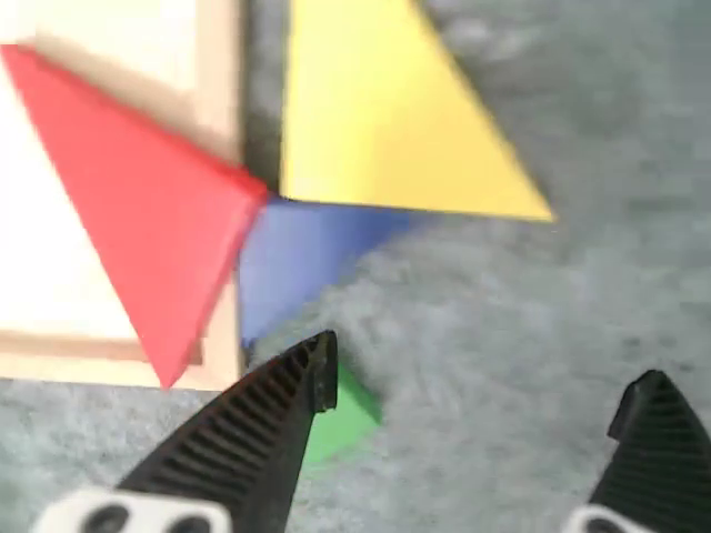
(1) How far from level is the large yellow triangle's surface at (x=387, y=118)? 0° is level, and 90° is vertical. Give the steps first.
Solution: Normal (right, down, forward): (-0.04, 0.41, -0.91)
Up: (-0.03, 0.44, -0.90)
Result: 2°
